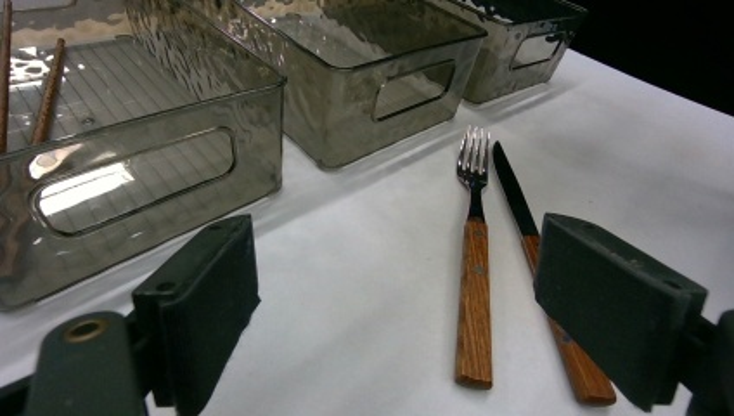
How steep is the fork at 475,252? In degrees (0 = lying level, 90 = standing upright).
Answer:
3°.
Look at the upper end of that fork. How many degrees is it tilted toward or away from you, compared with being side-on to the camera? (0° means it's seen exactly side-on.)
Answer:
50° away.
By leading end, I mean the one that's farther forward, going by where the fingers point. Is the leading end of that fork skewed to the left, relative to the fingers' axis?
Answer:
No.
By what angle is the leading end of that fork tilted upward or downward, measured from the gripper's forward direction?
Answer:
23° up.
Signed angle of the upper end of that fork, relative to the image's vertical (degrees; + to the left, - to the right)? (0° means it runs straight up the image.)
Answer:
0
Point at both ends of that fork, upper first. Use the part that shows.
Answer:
474,127 and 476,387
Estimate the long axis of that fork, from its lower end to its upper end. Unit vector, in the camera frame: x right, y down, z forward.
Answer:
[0.21, -0.64, 0.74]
